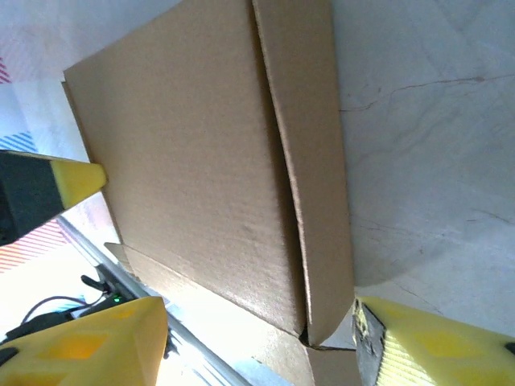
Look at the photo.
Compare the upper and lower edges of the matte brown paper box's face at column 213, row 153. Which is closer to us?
The upper edge
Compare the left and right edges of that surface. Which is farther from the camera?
The left edge
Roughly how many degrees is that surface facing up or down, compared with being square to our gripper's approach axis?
3° down
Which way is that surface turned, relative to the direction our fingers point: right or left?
Left
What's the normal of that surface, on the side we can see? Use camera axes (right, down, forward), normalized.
(-0.68, 0.36, -0.64)
